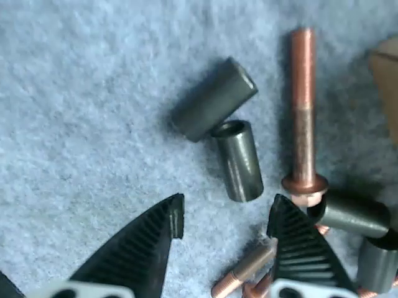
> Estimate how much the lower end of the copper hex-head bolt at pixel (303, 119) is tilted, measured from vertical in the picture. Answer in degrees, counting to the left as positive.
1
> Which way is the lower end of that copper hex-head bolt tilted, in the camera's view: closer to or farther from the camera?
Farther from the camera
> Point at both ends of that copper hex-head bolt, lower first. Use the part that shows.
(302, 205) and (304, 28)
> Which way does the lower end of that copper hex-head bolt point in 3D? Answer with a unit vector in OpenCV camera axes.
(0.15, 0.90, 0.41)
